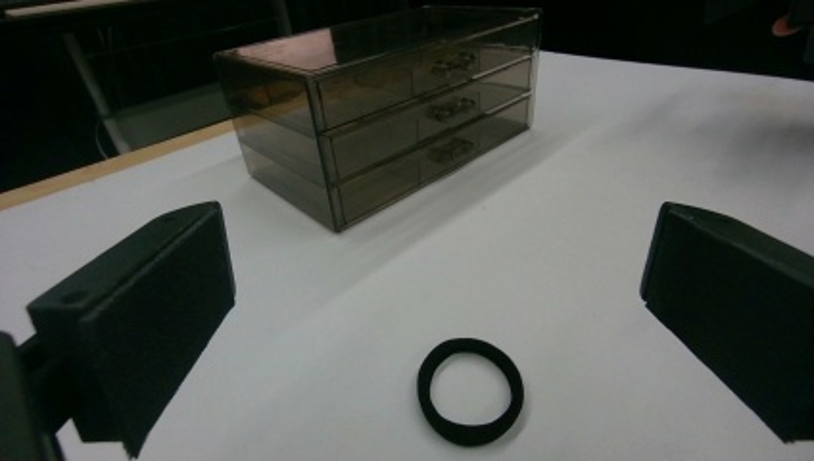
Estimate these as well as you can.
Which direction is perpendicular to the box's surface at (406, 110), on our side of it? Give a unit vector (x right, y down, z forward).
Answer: x=0.68, y=0.36, z=-0.64
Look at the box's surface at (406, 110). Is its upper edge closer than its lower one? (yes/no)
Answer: yes
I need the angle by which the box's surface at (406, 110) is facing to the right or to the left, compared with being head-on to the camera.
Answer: 44° right
